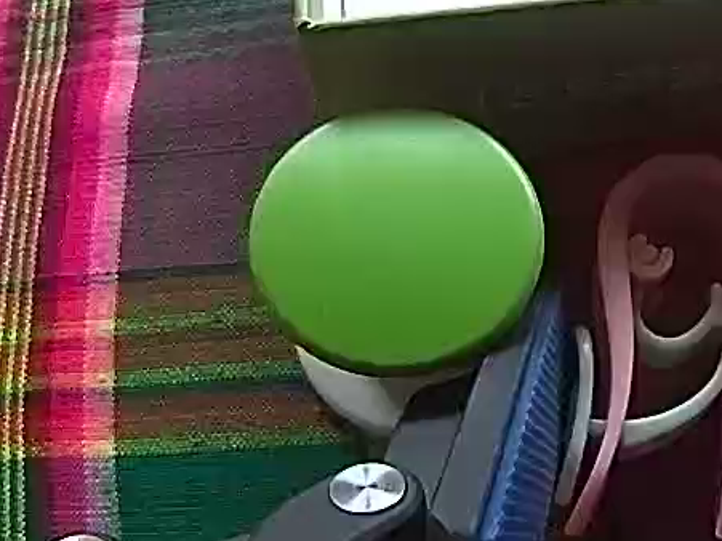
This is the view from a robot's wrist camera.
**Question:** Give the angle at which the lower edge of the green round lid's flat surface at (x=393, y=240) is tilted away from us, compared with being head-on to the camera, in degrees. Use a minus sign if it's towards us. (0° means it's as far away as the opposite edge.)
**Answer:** -25

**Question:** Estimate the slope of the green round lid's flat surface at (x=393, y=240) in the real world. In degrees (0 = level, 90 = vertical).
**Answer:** 1°.

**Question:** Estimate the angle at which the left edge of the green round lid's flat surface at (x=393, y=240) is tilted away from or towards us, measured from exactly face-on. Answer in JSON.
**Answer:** {"direction": "away", "degrees": 9}

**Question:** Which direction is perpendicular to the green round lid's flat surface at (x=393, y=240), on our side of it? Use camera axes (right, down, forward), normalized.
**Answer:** x=-0.17, y=-0.40, z=-0.90

